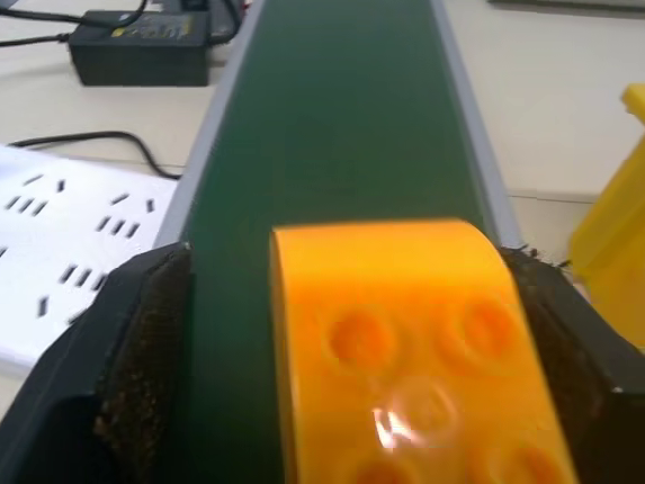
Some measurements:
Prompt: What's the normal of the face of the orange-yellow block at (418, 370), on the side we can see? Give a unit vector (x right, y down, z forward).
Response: [0.09, -0.49, -0.87]

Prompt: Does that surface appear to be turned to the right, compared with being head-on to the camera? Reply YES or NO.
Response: YES

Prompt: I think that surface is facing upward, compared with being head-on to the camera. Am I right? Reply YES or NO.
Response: YES

